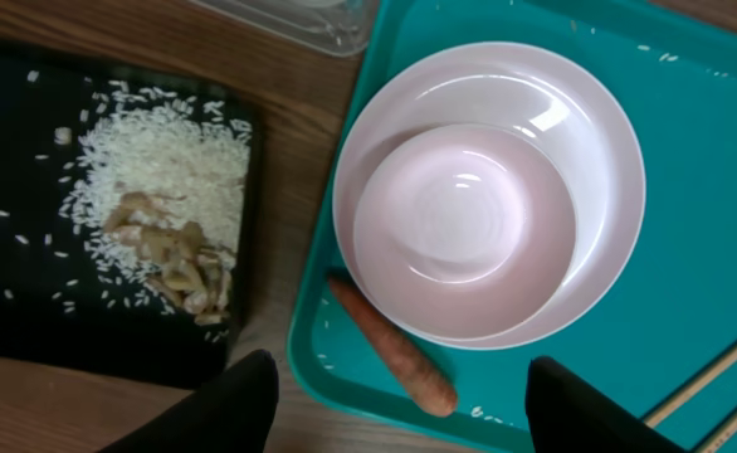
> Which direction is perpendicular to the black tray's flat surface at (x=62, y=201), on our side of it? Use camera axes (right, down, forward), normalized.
(-0.10, 0.22, -0.97)
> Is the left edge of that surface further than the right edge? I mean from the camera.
yes
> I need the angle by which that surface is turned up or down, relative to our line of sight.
13° down
